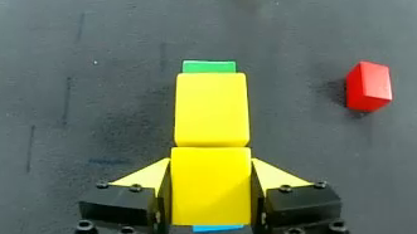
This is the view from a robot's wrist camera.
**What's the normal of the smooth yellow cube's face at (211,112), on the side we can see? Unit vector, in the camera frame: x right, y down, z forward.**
[-0.01, -0.18, -0.98]

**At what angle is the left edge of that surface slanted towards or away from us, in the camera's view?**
0°.

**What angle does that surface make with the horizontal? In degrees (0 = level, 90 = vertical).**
7°.

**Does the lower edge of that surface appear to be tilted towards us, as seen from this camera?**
Yes.

